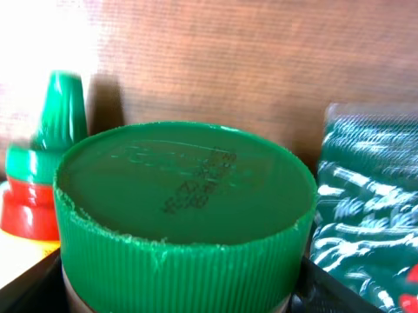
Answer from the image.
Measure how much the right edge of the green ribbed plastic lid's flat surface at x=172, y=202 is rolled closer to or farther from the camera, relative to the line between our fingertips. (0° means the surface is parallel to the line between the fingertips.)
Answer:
4 degrees farther
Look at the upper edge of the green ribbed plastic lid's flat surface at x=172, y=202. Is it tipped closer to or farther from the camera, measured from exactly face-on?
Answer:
farther
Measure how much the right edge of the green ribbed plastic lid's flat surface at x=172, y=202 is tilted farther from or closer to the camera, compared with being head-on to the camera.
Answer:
5 degrees farther
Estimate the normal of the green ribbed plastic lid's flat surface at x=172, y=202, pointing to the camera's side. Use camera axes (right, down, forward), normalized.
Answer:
(0.12, -0.87, -0.48)
